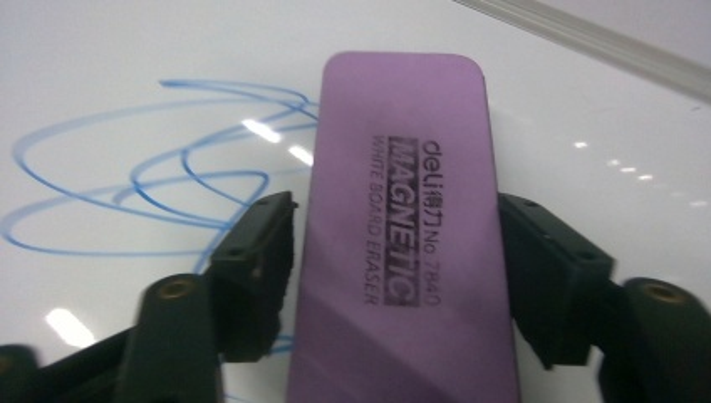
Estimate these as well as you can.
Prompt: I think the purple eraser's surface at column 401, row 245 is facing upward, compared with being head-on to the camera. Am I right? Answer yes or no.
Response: Yes.

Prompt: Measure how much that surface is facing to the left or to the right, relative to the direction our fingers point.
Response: Left by 6°.

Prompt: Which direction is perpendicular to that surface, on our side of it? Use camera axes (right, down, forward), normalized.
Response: [-0.07, -0.34, -0.94]

